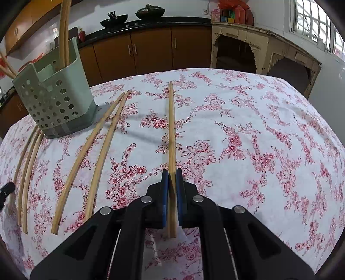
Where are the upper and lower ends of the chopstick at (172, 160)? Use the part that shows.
(171, 81) and (172, 238)
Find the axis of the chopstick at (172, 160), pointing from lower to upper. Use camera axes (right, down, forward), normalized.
x=-0.01, y=-0.75, z=0.66
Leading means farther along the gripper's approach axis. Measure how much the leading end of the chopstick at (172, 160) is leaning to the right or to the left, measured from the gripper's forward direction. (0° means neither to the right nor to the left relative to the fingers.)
0 degrees.
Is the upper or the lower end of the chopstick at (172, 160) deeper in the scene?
Upper.
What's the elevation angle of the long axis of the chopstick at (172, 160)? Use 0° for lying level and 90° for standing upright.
1 degree.
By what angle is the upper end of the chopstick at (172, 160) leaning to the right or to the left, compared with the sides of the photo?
0 degrees.
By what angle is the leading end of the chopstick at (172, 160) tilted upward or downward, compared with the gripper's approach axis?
34 degrees up.
